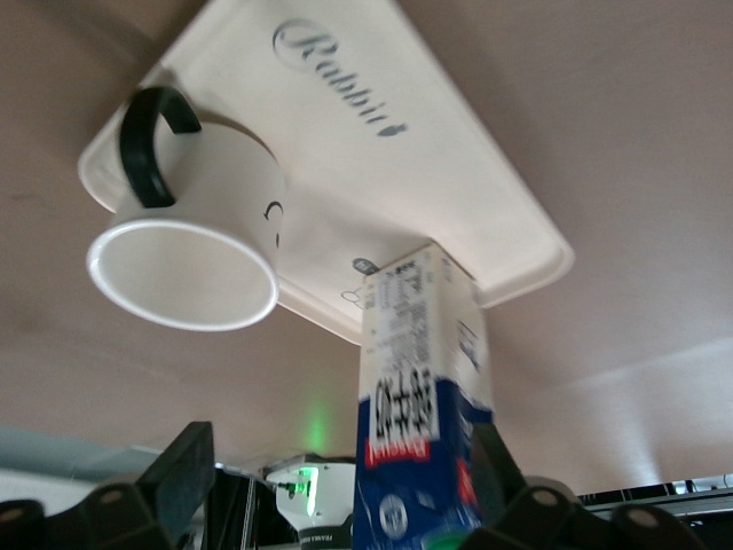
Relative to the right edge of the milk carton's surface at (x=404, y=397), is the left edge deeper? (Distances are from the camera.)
Yes
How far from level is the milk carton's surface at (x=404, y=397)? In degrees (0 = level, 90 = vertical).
88 degrees
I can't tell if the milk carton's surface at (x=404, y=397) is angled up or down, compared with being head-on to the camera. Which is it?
Up
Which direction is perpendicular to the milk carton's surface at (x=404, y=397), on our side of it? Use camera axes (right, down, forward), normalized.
x=-0.63, y=-0.49, z=-0.61
